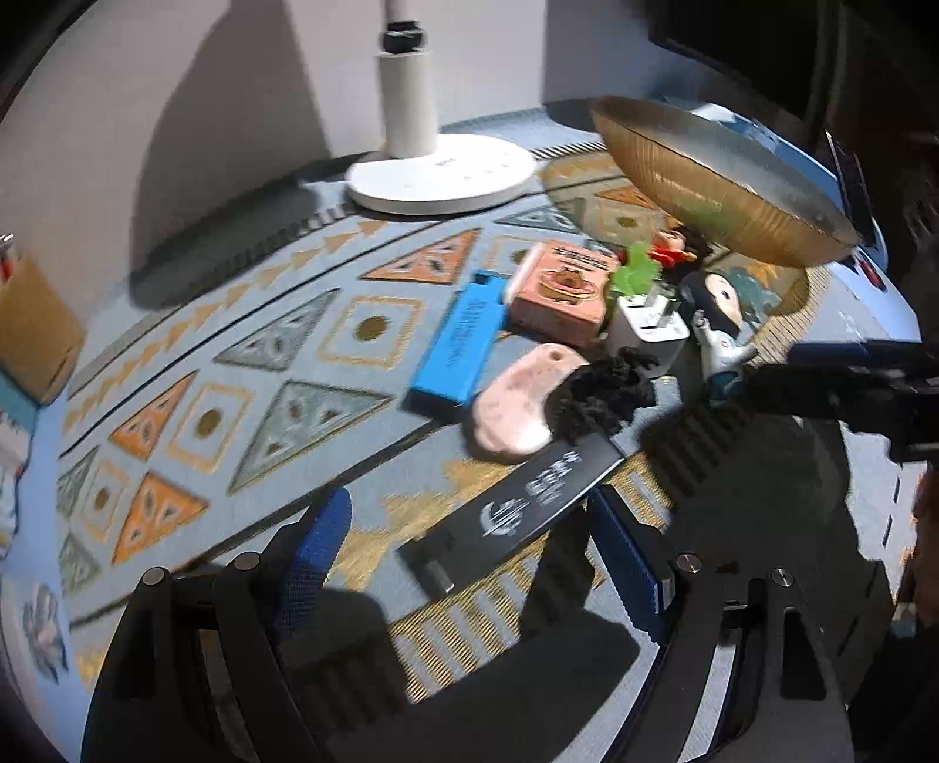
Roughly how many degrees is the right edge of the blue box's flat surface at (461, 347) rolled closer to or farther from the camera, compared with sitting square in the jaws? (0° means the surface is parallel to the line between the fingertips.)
1 degree closer to the camera
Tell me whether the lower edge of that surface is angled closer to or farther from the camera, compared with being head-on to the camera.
Closer to the camera
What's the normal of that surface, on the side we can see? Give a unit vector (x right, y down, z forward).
x=0.00, y=-0.55, z=-0.83
